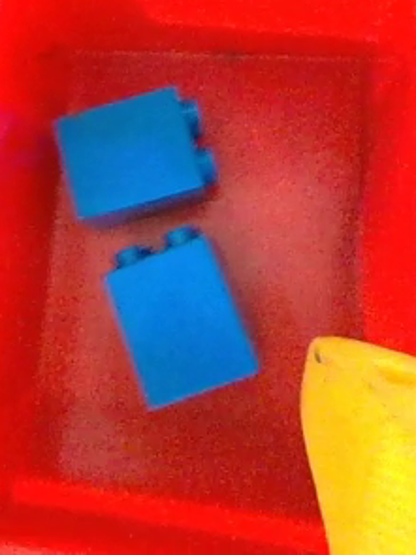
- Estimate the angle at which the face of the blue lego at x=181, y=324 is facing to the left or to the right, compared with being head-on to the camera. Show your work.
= Normal (right, down, forward): x=-0.11, y=-0.04, z=-0.99
Result: left by 8 degrees
